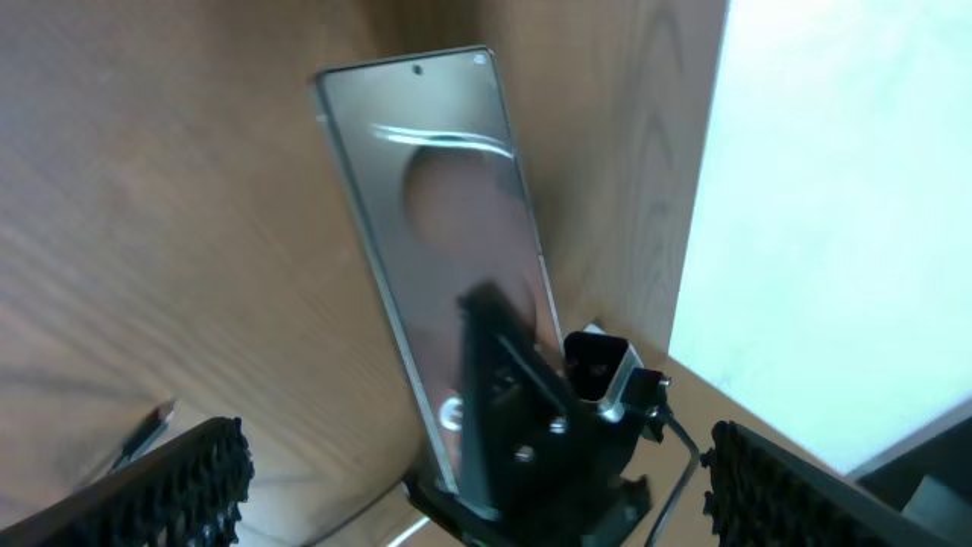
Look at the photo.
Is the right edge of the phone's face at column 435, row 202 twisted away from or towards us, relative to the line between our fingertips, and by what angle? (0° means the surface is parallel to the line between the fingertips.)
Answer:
45° away
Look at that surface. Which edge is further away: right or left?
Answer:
right
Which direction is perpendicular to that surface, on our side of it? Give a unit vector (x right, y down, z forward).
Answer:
x=0.70, y=0.08, z=-0.71
